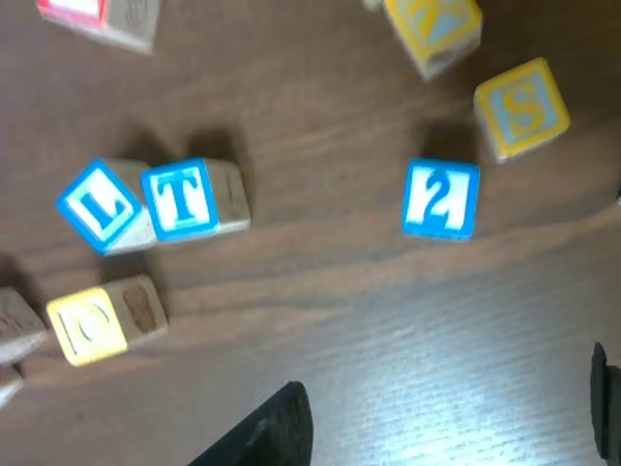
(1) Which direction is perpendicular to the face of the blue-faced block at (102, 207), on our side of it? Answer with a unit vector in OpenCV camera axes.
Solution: [-0.33, 0.07, -0.94]
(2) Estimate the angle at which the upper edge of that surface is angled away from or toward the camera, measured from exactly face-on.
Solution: Toward the camera by 2°
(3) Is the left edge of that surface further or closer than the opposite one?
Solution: Further
